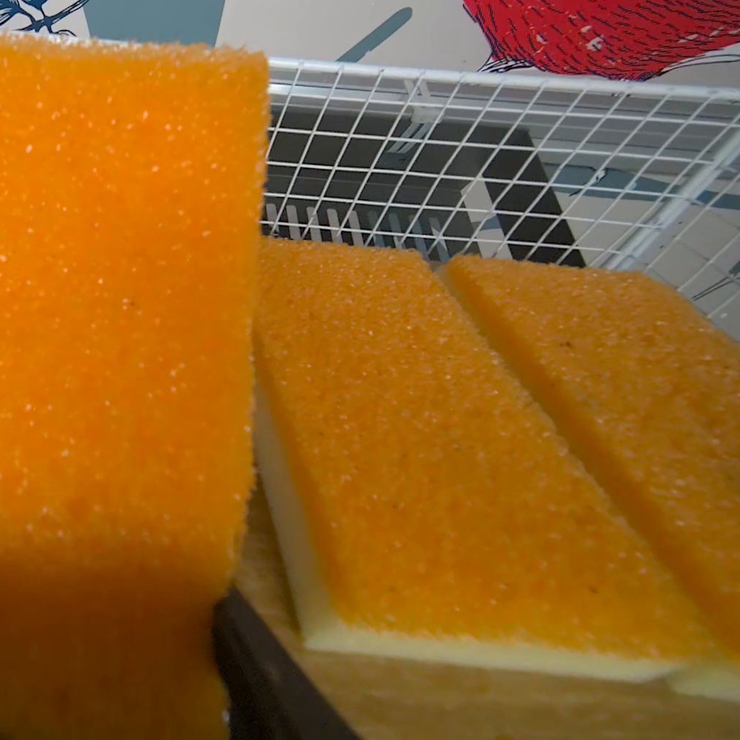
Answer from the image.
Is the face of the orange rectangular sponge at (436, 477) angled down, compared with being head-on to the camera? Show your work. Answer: Normal (right, down, forward): [0.43, -0.65, -0.63]
Result: no
